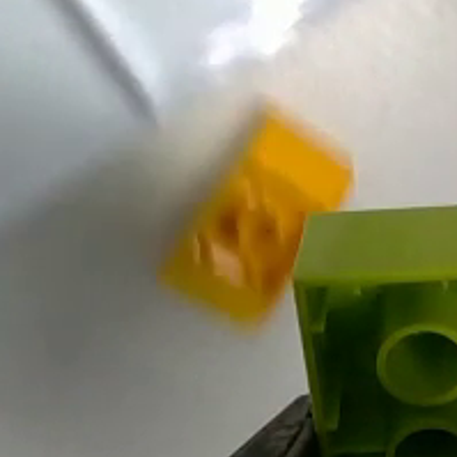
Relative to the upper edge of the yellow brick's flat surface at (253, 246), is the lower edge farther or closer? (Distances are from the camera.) farther
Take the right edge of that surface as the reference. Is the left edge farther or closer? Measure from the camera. closer
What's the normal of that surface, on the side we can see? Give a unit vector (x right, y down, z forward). (0.14, 0.20, -0.97)
